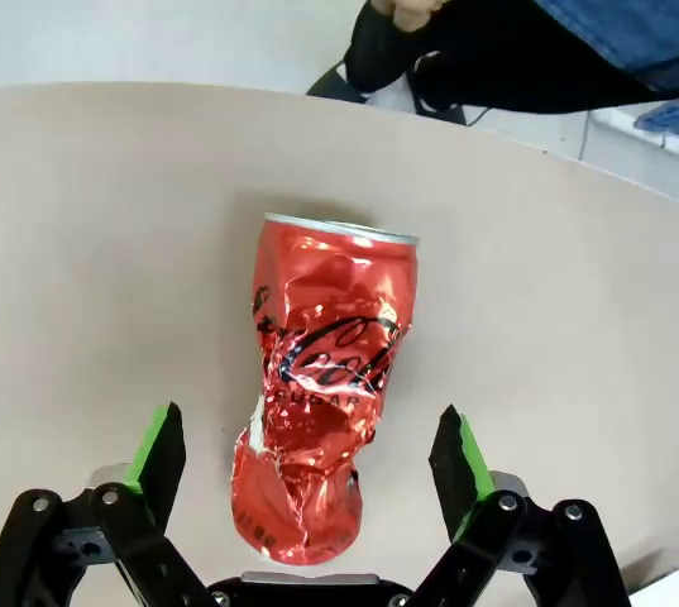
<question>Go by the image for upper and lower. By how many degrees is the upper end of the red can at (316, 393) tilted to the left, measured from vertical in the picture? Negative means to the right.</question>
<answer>-10</answer>
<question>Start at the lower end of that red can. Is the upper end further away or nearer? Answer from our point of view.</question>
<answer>Nearer.</answer>
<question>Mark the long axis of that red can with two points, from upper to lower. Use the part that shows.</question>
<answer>(343, 223) and (284, 562)</answer>
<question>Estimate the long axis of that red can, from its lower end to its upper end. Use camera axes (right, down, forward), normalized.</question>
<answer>(0.16, -0.96, -0.25)</answer>
